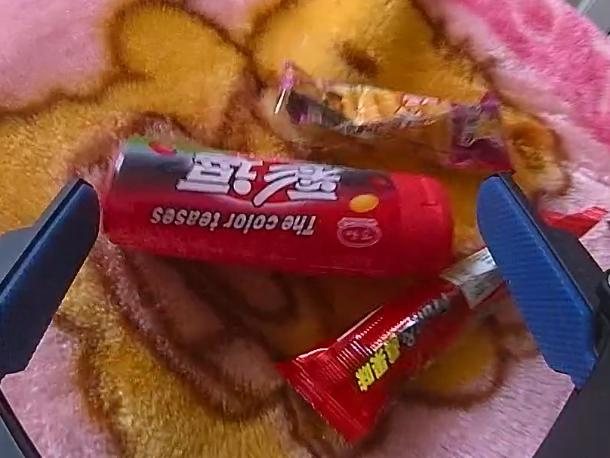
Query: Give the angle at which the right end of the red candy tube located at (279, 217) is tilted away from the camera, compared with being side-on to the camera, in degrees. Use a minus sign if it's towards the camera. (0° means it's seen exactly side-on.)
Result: 8
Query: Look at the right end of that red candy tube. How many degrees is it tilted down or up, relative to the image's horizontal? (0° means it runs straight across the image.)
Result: 6° down
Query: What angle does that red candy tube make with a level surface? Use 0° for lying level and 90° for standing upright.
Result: 0°
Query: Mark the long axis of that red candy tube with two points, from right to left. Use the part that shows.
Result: (454, 227) and (105, 191)
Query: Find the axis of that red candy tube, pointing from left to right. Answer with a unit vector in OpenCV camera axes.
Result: [0.98, 0.09, 0.18]
